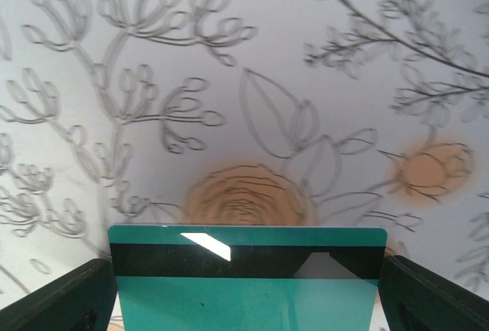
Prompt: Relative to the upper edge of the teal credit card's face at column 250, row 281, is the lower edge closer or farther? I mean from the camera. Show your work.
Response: Normal (right, down, forward): [-0.01, 0.32, -0.95]
Result: Farther.

